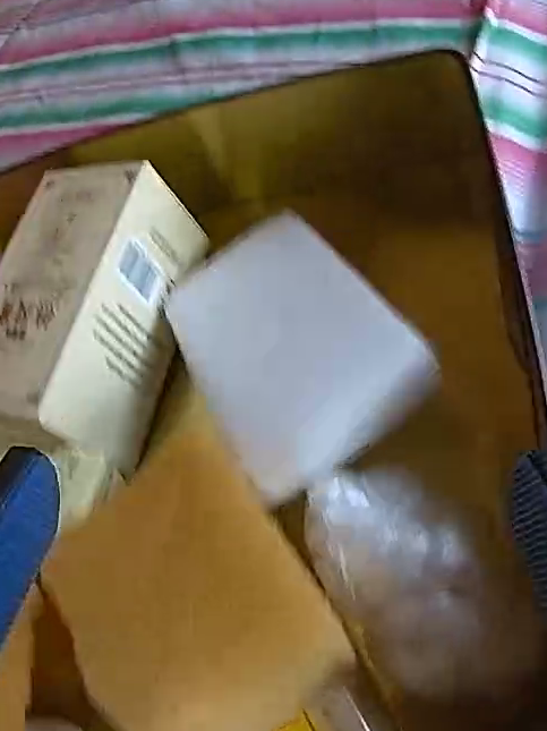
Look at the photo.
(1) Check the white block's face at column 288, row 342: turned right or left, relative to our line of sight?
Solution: left
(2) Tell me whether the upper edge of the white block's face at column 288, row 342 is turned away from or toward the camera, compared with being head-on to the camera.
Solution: away
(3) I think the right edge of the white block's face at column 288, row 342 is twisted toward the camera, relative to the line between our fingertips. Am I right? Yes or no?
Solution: yes
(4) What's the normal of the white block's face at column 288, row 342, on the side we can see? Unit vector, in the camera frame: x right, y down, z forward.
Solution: [-0.43, -0.50, -0.76]
